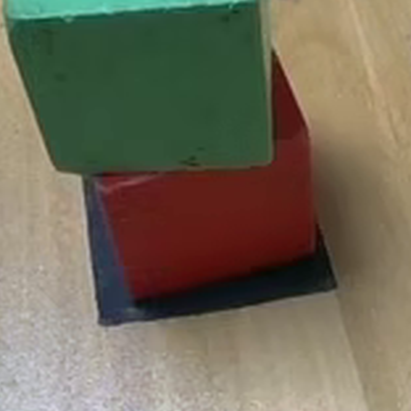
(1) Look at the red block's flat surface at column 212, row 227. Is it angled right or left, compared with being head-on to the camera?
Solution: Right
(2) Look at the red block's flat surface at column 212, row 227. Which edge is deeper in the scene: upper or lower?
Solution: Lower
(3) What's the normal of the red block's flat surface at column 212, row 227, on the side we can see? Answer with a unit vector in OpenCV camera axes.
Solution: (0.24, 0.72, -0.65)
